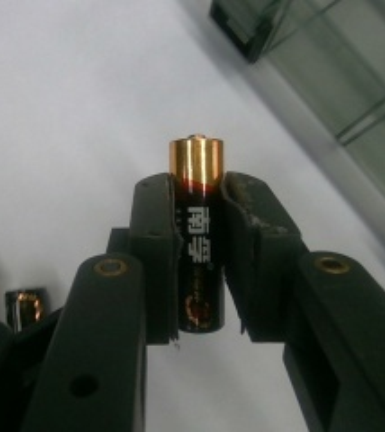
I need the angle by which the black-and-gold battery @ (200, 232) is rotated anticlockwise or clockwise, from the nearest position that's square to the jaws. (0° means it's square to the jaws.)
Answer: anticlockwise by 2°
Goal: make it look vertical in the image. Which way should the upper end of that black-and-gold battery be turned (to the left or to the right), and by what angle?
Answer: turn it right by 1°
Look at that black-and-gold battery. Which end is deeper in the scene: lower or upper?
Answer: lower
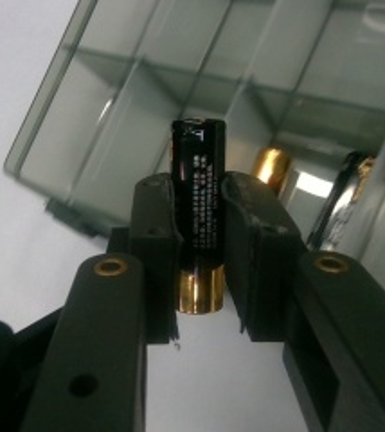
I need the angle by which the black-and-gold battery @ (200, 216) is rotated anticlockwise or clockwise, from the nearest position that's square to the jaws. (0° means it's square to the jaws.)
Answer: anticlockwise by 5°
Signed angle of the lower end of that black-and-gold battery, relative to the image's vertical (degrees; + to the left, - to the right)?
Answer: -3
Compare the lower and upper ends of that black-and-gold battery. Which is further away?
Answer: lower
